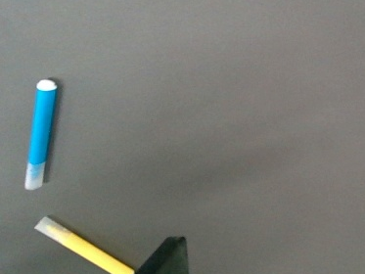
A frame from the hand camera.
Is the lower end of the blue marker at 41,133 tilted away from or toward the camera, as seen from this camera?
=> away from the camera
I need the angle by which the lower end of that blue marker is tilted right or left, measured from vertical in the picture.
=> 8 deg left
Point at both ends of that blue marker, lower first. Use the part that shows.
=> 33,189 and 48,79
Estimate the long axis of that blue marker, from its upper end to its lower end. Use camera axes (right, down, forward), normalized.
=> (-0.24, 0.81, 0.54)
